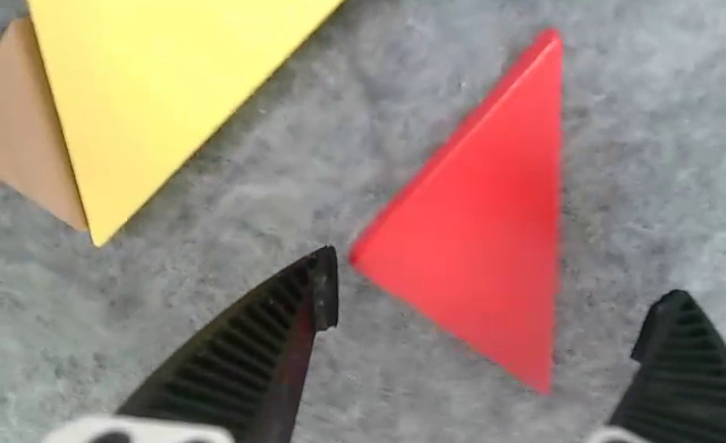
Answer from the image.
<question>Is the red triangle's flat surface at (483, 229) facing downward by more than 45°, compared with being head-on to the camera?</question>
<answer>nope</answer>
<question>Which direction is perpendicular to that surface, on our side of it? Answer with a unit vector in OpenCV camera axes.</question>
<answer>(-0.02, 0.52, -0.85)</answer>
